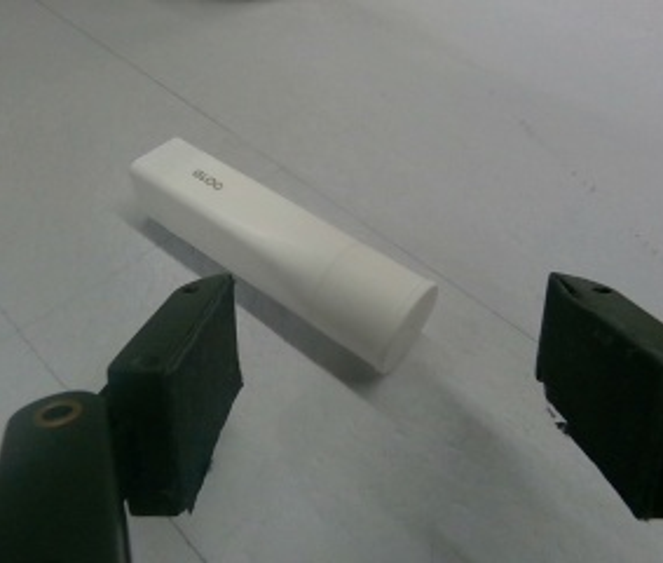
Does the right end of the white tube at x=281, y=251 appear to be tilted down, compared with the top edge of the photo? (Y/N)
Y
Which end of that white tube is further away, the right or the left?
the left end
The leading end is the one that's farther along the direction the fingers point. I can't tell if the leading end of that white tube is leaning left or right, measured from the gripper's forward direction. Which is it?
left
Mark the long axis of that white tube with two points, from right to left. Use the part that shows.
x=416, y=336 and x=135, y=160
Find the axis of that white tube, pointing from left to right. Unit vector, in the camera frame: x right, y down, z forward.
[0.78, 0.49, -0.38]
